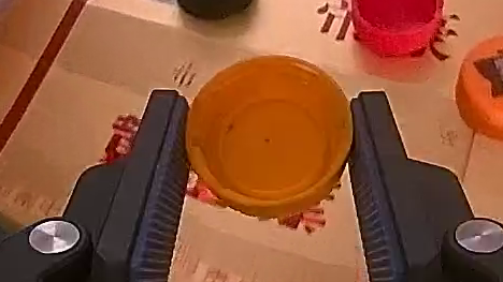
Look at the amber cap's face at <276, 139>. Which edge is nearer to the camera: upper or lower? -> lower
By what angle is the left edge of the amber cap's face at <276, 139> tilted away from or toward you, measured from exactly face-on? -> away by 7°
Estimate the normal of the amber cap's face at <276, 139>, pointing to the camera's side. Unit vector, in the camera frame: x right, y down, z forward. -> [-0.15, -0.23, -0.96]
